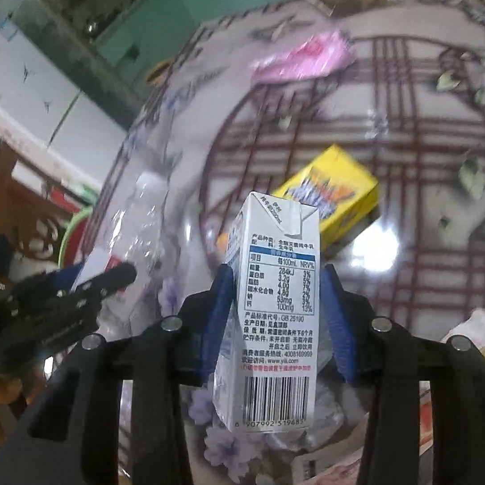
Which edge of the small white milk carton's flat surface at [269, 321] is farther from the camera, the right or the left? the right edge
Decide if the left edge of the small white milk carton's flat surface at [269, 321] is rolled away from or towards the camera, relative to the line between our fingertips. towards the camera
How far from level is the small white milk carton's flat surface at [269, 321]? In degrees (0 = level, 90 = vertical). 40 deg
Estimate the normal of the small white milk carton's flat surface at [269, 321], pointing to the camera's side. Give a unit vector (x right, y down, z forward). x=0.22, y=-0.29, z=-0.93
